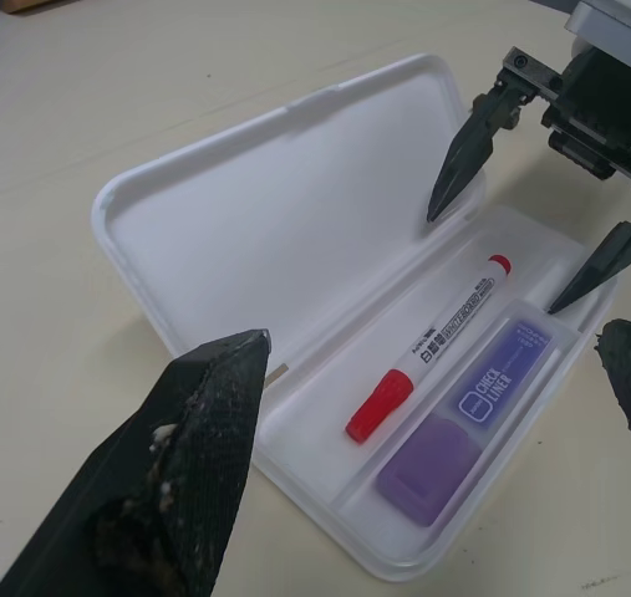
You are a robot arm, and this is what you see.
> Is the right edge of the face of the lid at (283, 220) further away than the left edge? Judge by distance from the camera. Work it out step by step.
Normal (right, down, forward): (0.59, 0.05, -0.81)
Result: yes
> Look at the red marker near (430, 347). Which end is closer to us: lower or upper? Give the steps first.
Ends: upper (506, 258); lower (352, 438)
Axis, lower to upper (right, down, forward): (0.66, -0.57, 0.49)
Result: lower
